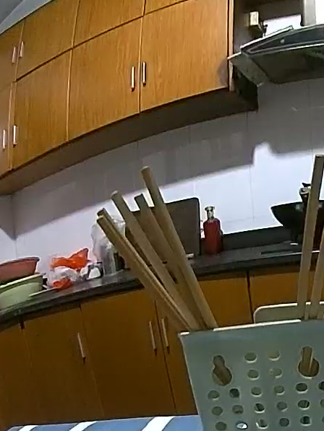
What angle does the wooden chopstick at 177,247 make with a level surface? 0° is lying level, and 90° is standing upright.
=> 73 deg
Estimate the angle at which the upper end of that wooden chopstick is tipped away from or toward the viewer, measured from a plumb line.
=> 5 deg toward the viewer
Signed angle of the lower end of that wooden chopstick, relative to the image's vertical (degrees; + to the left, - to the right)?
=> -23
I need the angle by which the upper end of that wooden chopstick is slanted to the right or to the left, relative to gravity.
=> 16 deg to the left
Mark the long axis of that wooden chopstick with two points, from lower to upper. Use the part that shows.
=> 213,328 and 144,166
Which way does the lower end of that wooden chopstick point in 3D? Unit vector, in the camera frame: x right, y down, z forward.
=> x=0.41, y=0.91, z=0.00
